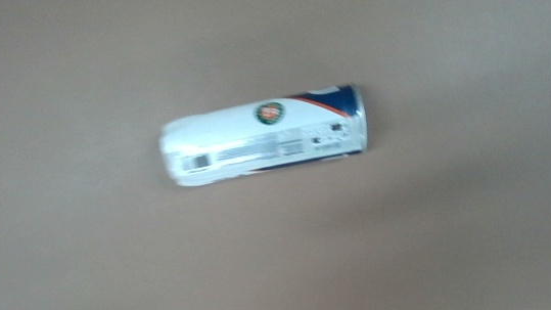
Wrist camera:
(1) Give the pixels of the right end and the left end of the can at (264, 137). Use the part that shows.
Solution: (365, 115) and (163, 159)
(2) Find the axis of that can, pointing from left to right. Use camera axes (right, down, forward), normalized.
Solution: (0.98, -0.21, -0.05)
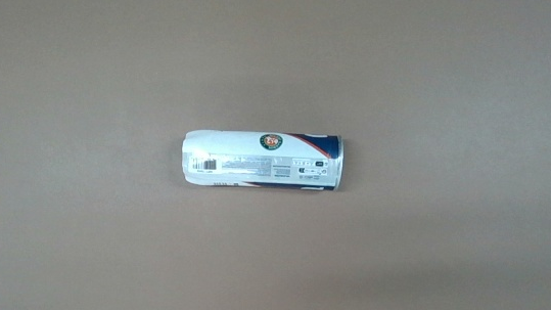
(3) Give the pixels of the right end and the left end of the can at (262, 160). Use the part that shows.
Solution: (342, 163) and (182, 157)
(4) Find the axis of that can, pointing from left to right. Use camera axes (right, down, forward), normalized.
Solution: (1.00, 0.04, 0.00)
